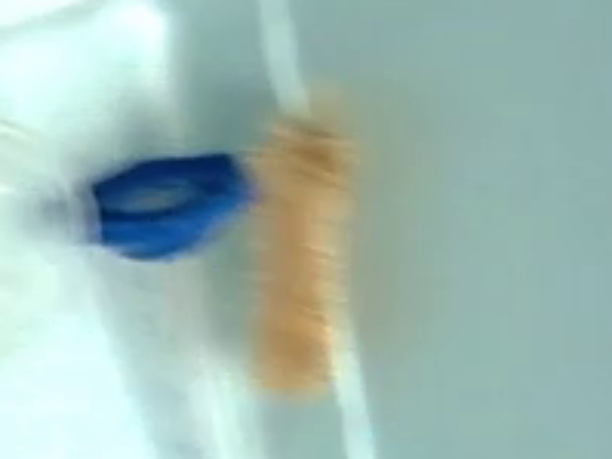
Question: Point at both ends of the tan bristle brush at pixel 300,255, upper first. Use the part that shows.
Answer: 305,112 and 295,396

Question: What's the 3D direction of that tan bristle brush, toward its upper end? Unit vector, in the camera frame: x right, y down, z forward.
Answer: (0.03, -0.95, -0.31)

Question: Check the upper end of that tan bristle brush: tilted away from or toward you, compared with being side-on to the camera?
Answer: Toward me.

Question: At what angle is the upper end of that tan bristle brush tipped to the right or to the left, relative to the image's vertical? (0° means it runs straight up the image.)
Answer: 2° to the right.

